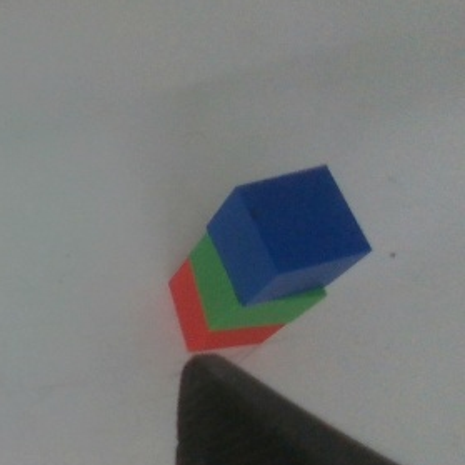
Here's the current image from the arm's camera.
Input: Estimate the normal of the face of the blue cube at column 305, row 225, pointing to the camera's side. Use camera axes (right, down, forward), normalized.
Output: [0.27, -0.42, -0.87]
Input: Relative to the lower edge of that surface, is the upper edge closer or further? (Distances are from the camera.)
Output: Further
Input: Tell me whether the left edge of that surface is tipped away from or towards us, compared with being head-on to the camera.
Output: Towards
